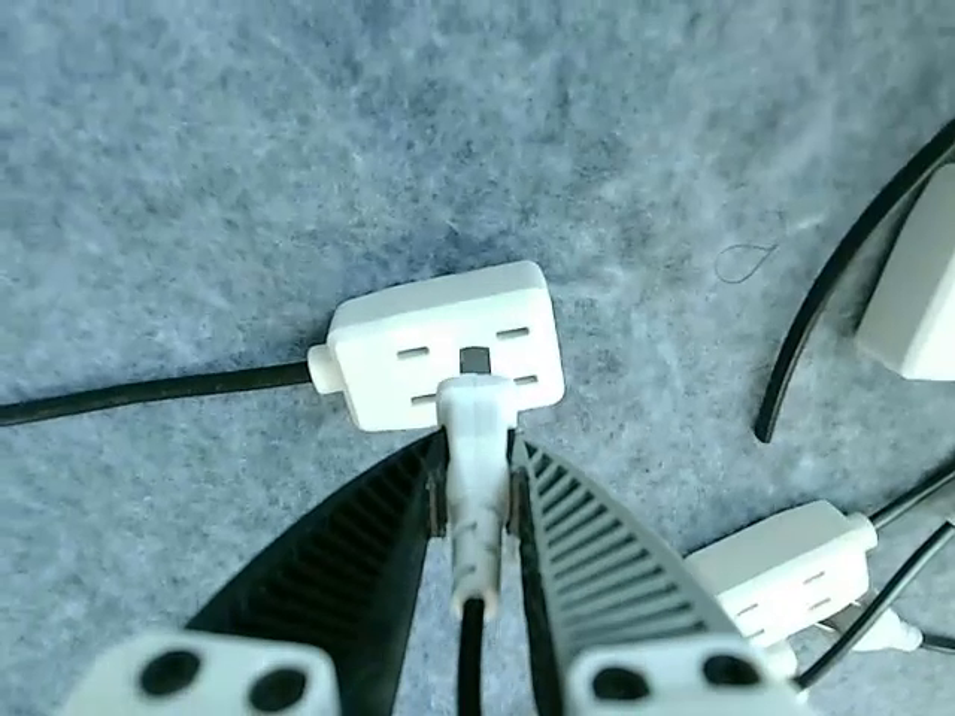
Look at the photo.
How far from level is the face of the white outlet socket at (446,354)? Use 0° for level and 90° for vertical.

6 degrees

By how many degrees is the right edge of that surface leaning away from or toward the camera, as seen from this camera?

away by 4 degrees

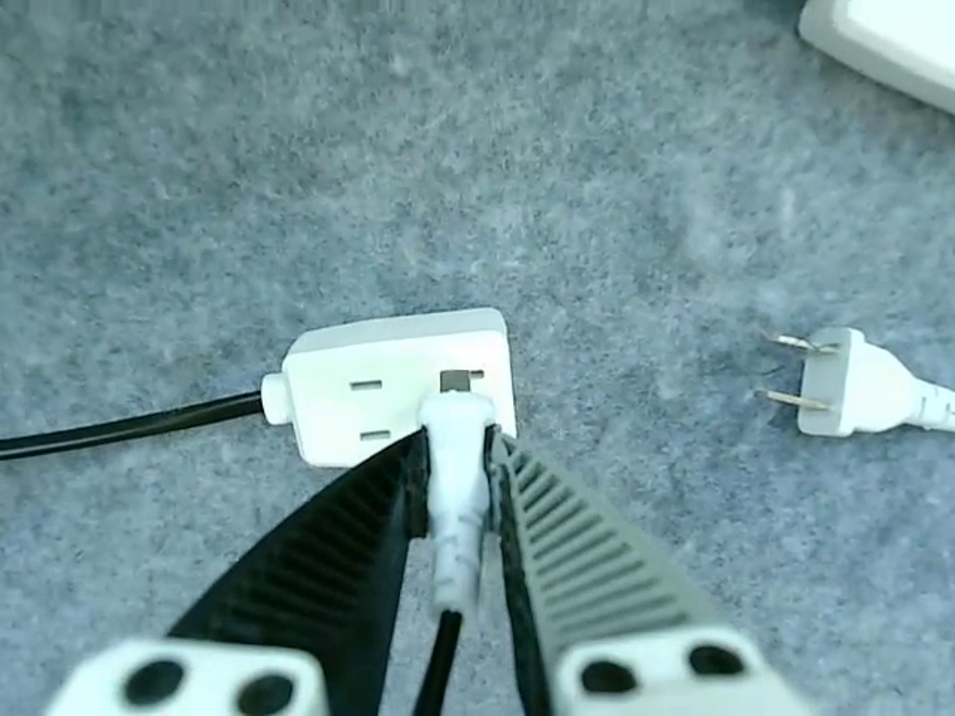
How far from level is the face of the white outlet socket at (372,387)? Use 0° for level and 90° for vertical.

4 degrees

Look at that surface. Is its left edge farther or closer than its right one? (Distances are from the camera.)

farther

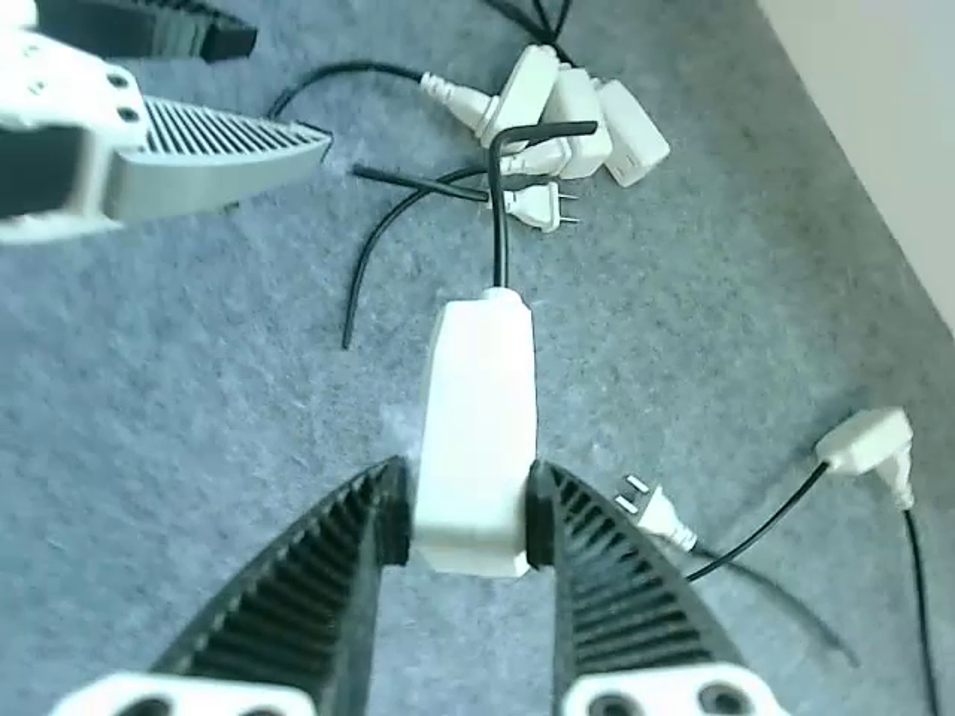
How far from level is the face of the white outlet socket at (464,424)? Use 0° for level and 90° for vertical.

36 degrees

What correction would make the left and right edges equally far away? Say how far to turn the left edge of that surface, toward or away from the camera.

turn it toward the camera by 1 degree

